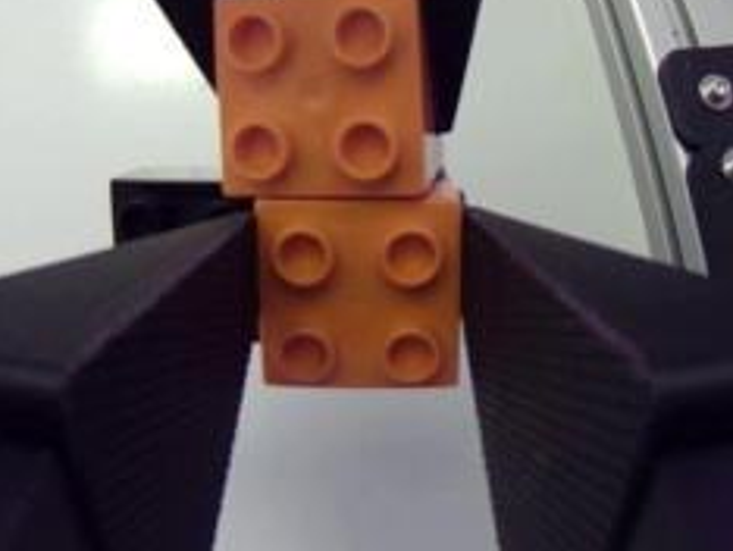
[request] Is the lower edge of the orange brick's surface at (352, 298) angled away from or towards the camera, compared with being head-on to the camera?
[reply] Away.
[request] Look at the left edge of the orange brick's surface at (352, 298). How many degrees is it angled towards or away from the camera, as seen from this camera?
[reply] Away by 6°.
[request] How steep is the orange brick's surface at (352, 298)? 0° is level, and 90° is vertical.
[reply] 30°.
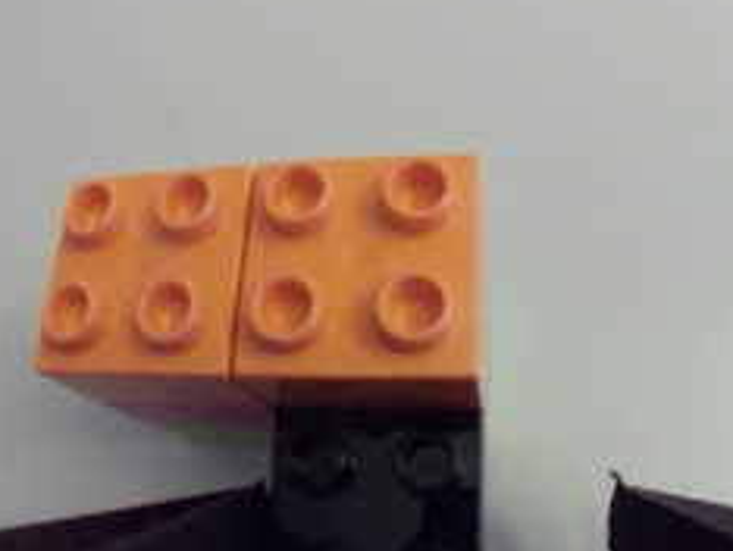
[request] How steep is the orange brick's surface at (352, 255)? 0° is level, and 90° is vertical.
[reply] 3°.
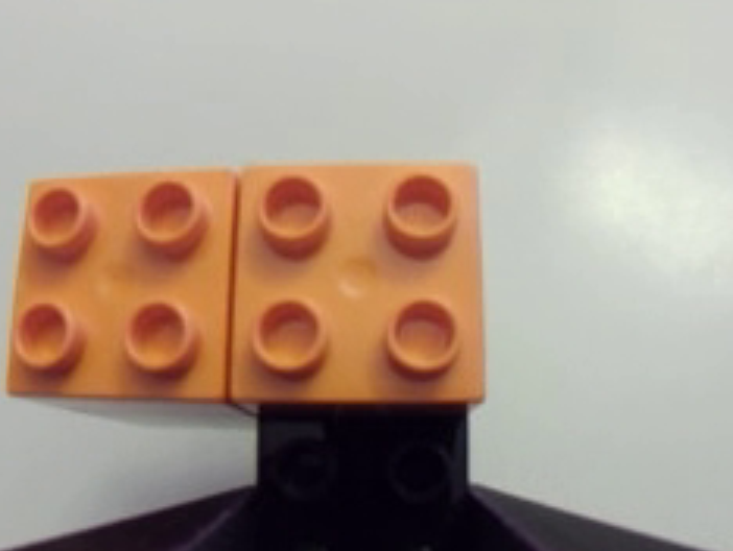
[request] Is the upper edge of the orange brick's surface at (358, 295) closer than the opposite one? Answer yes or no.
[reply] No.
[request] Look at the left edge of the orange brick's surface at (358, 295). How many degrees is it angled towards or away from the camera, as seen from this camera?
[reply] Away by 3°.
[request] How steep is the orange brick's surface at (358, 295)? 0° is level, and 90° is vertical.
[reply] 17°.
